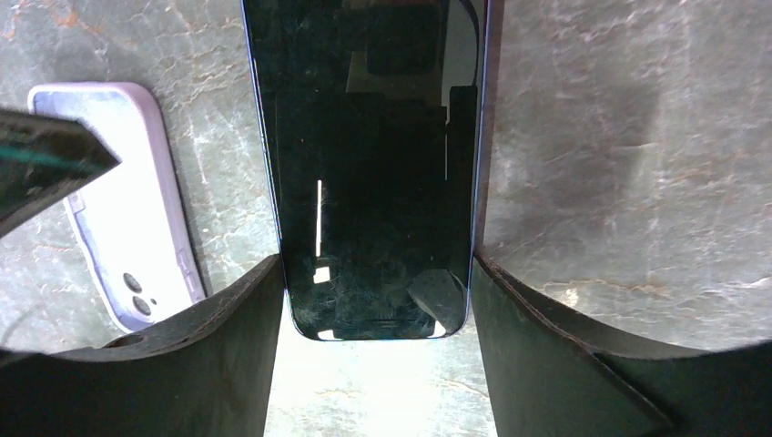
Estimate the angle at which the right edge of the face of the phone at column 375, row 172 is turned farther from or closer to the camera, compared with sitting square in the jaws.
2° closer
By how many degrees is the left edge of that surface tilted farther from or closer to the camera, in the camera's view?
3° farther
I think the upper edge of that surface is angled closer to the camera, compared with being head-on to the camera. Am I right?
yep
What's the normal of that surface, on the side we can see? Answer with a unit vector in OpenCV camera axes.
[-0.03, 0.37, -0.93]
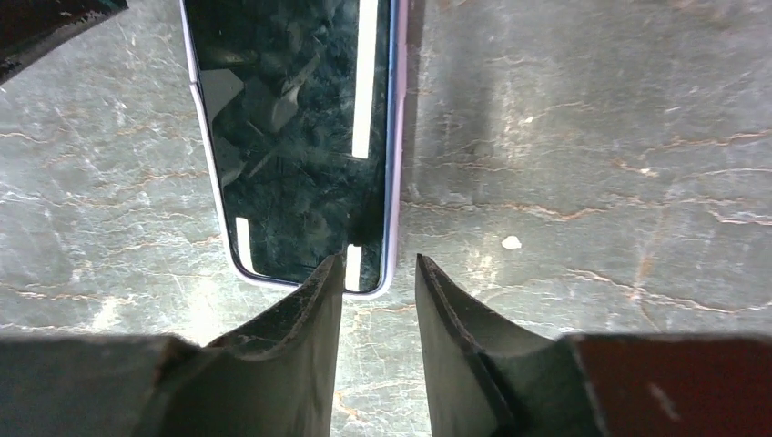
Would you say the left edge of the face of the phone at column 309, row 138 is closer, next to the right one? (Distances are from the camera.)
nope
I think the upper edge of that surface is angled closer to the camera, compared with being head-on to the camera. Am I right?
yep
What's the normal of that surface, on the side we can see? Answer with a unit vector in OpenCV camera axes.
[-0.15, 0.41, -0.90]
